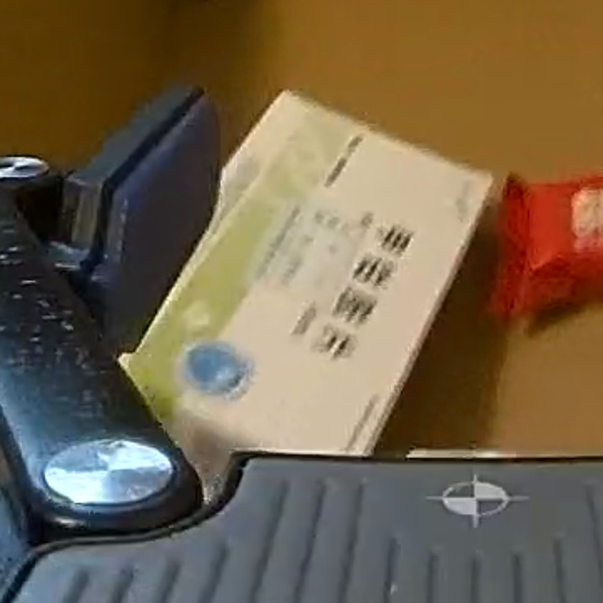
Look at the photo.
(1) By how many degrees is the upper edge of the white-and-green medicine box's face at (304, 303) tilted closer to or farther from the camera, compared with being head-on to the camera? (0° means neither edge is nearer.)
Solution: farther by 38 degrees
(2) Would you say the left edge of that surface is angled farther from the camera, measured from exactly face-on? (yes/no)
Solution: no
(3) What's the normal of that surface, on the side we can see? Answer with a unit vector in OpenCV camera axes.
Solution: x=0.16, y=-0.61, z=-0.78
